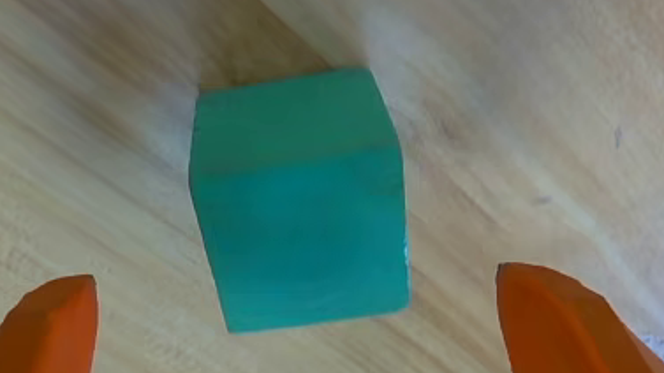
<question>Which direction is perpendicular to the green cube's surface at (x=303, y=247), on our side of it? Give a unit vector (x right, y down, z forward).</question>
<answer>x=0.11, y=0.50, z=-0.86</answer>
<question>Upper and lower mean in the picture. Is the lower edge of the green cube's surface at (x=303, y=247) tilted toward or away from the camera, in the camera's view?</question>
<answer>Away</answer>
